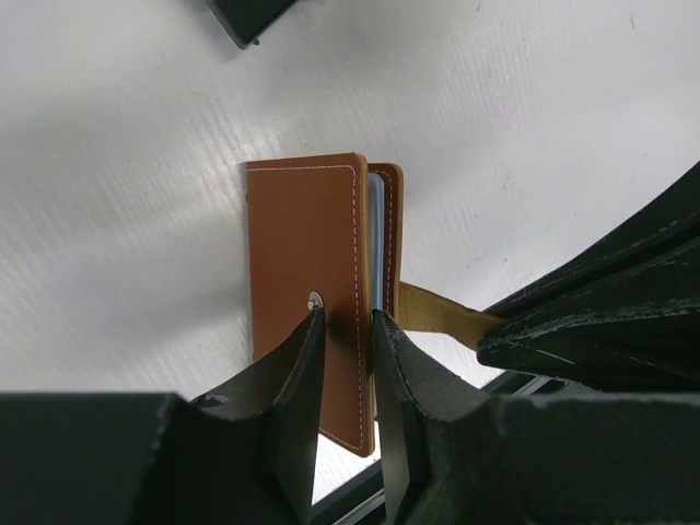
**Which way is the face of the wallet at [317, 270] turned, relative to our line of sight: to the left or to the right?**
to the left

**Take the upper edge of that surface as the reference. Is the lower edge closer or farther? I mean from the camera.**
farther

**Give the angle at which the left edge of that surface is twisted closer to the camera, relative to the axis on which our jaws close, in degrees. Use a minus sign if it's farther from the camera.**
-49

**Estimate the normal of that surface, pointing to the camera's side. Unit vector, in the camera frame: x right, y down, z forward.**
x=-0.77, y=0.12, z=-0.63

